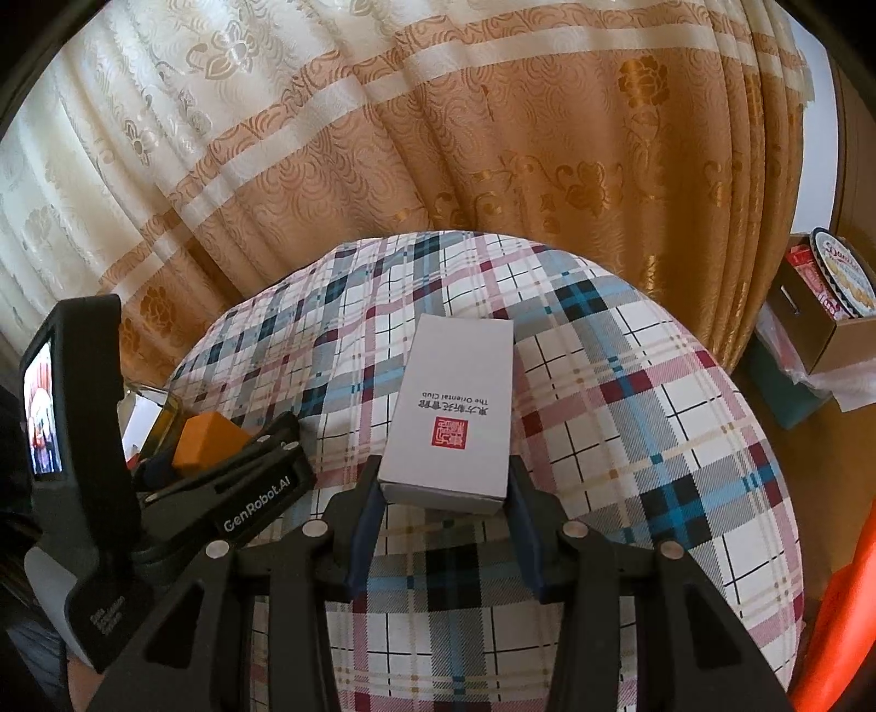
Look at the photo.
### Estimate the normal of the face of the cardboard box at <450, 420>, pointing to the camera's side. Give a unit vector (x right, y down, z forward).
x=-0.05, y=-0.64, z=-0.77

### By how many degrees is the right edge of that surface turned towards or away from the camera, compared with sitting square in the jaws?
2° towards the camera

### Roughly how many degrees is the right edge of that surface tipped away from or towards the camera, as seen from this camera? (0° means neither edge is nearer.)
1° towards the camera

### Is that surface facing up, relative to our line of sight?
yes

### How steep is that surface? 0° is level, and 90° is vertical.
22°

